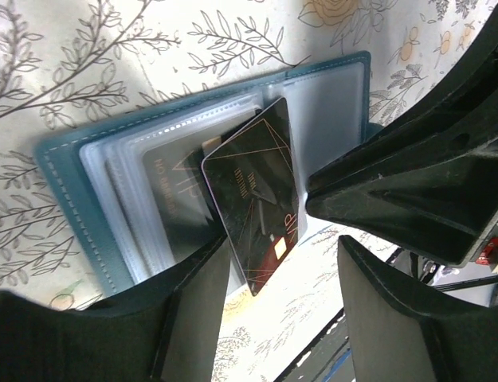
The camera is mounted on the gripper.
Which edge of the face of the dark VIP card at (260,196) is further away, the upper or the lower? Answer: the lower edge
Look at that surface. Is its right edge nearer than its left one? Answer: no
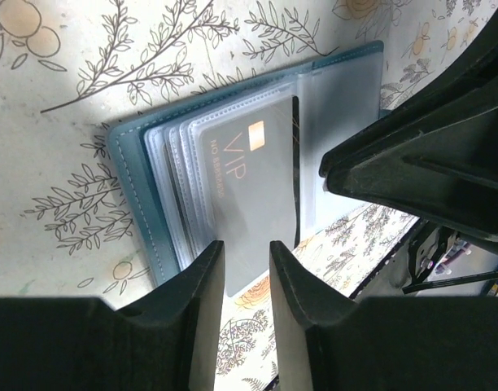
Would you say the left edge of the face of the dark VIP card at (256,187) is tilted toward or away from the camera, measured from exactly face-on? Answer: toward the camera
